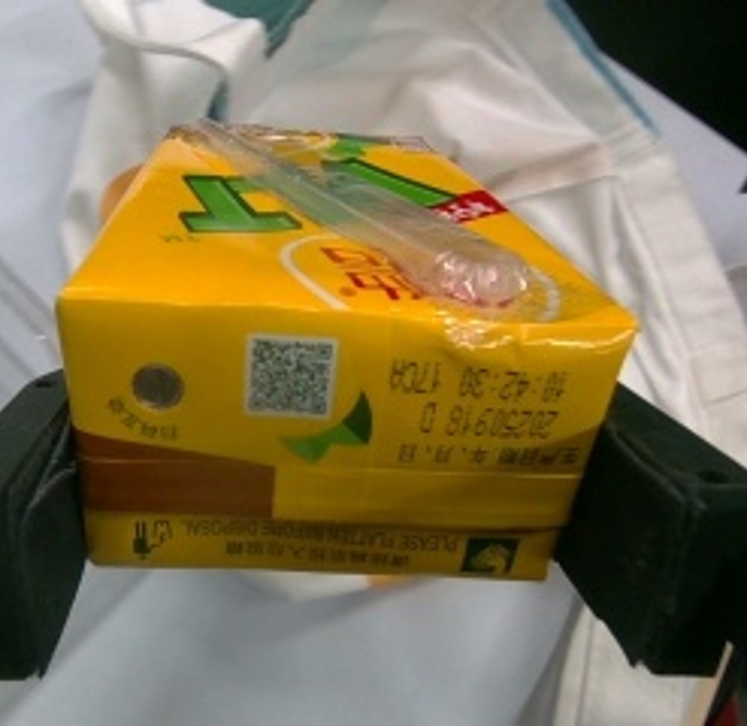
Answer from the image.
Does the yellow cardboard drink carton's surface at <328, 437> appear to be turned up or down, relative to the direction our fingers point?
Down.
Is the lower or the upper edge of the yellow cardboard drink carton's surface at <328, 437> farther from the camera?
Lower.
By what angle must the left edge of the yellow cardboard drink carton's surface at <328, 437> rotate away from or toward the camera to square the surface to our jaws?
Turn it toward the camera by 3 degrees.
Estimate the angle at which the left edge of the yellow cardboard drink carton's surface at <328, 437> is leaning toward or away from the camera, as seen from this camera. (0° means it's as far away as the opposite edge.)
Toward by 3 degrees.
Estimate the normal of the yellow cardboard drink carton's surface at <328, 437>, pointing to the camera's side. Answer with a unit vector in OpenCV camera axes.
[0.11, 0.45, -0.88]
